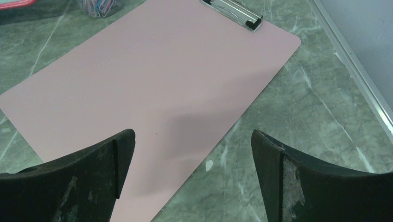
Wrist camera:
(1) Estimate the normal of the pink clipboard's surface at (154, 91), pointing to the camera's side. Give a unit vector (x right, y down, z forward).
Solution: x=0.00, y=-0.44, z=-0.90
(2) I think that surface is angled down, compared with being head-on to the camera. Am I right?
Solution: No.
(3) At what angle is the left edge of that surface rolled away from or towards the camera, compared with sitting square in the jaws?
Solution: 1 deg towards the camera.
